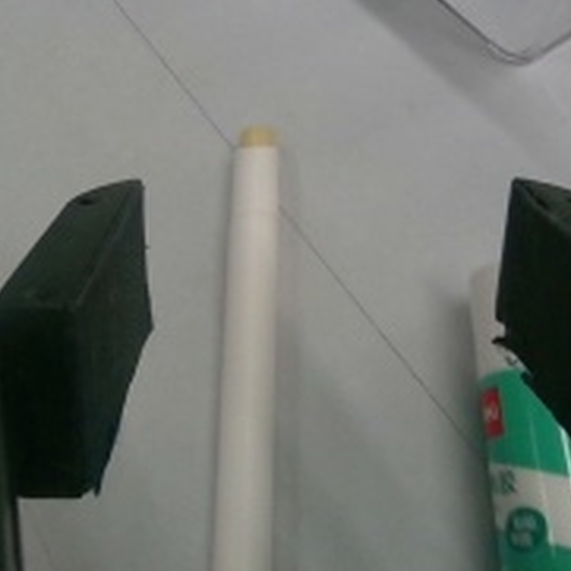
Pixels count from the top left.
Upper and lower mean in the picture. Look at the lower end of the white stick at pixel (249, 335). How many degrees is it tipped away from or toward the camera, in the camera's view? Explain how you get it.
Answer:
Ends: lower (239, 570); upper (257, 127)
Axis, upper to lower (right, down, forward): (-0.02, 0.93, -0.37)
Result: toward the camera by 19 degrees
